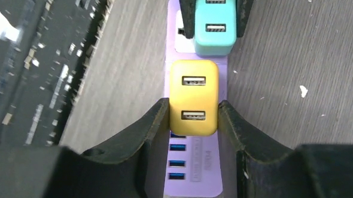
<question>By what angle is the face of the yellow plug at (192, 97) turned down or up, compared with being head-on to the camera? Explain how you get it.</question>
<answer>Normal (right, down, forward): (-0.11, 0.08, -0.99)
Result: down by 4 deg</answer>
